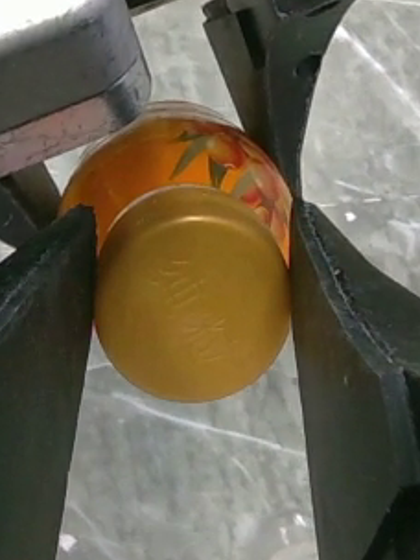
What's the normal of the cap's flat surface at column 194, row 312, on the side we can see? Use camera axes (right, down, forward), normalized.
[0.09, 0.30, -0.95]
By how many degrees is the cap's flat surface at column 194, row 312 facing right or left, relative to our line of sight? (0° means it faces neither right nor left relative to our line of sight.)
4° right
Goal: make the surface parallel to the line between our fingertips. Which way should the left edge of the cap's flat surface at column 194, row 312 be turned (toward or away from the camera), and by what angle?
turn it 6° away from the camera
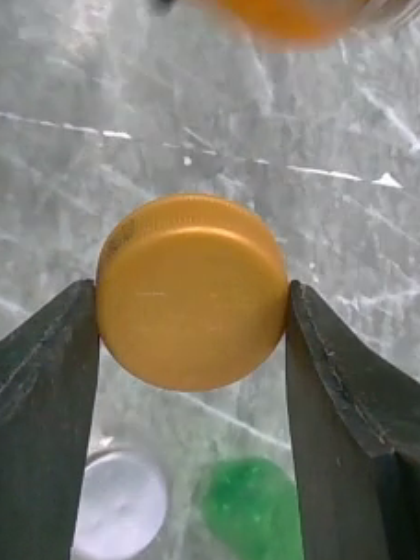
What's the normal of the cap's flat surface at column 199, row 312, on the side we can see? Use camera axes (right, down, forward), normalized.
[0.06, 0.58, -0.81]
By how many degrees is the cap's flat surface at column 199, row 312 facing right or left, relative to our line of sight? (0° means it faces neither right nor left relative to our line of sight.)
4° right
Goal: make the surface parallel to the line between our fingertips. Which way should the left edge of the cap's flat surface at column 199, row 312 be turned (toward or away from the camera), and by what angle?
turn it 5° away from the camera
